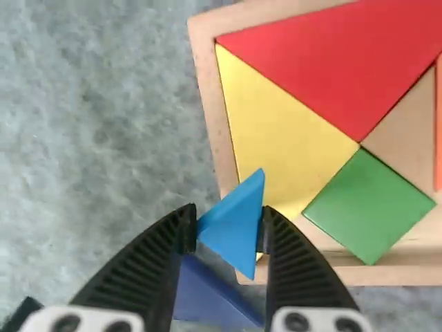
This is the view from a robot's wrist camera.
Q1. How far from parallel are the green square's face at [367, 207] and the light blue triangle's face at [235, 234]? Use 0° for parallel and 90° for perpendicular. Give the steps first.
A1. Normal (right, down, forward): [-0.35, 0.27, -0.90]
Other normal: [0.02, 0.29, -0.96]
Result: 22 degrees

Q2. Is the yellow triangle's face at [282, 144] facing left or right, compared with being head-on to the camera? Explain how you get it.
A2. Normal (right, down, forward): [-0.34, 0.27, -0.90]
Result: Left

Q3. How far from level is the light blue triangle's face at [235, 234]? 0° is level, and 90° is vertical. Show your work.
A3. Normal (right, down, forward): [0.02, 0.29, -0.96]
Up: [-0.39, 0.25, -0.89]
Result: 24 degrees

